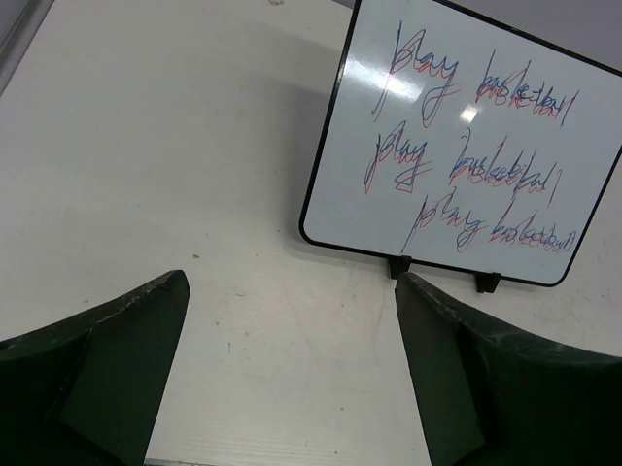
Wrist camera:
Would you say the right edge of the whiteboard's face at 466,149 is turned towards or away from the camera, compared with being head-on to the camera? away from the camera
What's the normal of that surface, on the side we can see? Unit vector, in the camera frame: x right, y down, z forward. [0.22, 0.29, -0.93]
